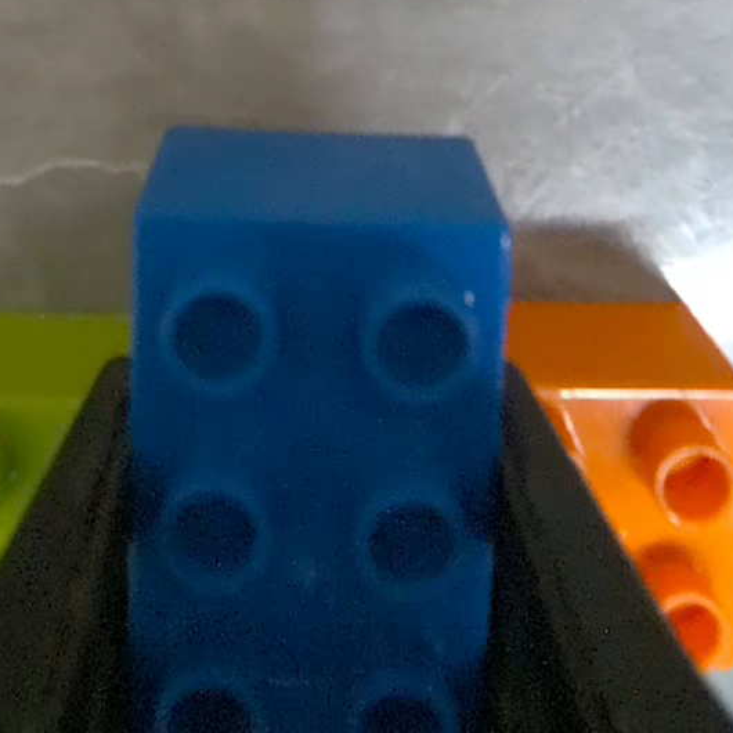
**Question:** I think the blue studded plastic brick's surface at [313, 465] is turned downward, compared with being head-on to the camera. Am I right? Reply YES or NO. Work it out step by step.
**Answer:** Normal (right, down, forward): [0.09, 0.40, -0.91]
Result: YES

